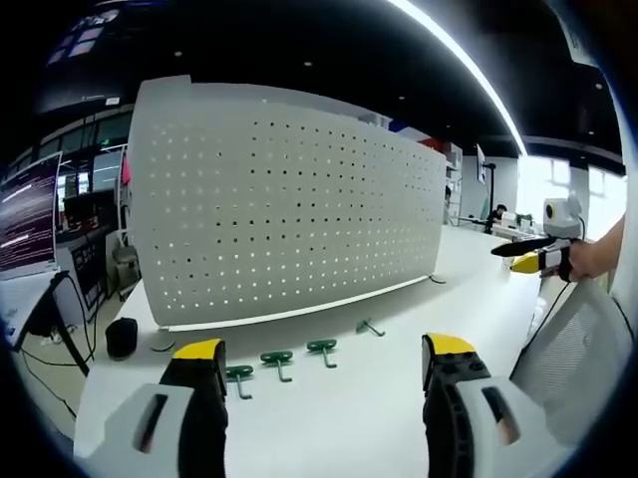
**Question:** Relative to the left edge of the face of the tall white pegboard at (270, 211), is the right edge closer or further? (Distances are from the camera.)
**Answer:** Further

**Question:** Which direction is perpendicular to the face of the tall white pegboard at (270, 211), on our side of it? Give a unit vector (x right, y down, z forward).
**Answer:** x=0.45, y=0.22, z=-0.86

